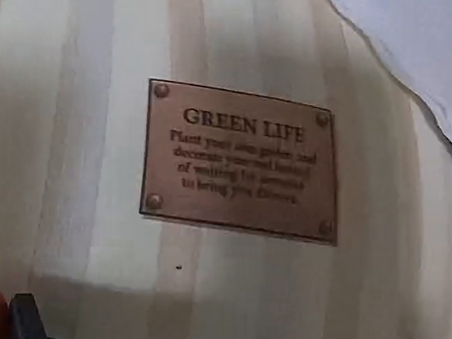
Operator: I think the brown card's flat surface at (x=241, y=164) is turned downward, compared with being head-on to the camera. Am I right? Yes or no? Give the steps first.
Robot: Normal (right, down, forward): x=0.28, y=-0.29, z=-0.91
Result: no
